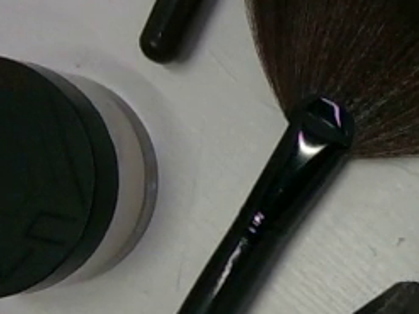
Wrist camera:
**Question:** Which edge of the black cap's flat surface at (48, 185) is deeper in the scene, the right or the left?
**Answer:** Left

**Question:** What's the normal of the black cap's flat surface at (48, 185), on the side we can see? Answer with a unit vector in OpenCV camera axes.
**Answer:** [-0.45, -0.02, -0.89]

